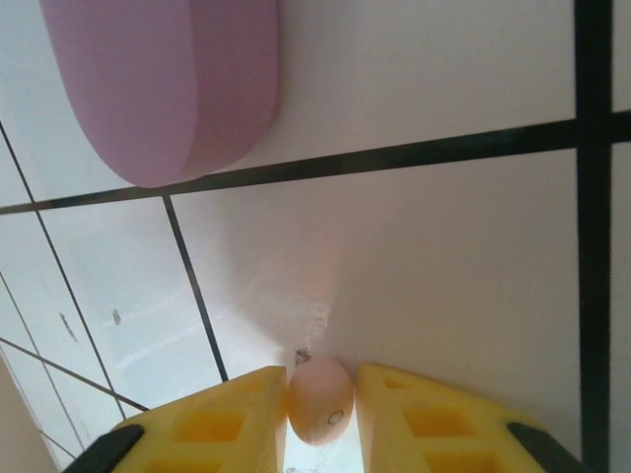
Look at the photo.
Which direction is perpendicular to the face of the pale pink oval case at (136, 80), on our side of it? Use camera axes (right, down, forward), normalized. (-0.52, 0.39, -0.76)
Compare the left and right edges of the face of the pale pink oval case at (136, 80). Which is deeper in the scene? left
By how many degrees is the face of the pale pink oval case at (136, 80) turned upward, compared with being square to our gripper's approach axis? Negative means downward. 0
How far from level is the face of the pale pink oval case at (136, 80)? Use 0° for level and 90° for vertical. 4 degrees
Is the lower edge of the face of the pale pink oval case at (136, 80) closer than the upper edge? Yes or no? no
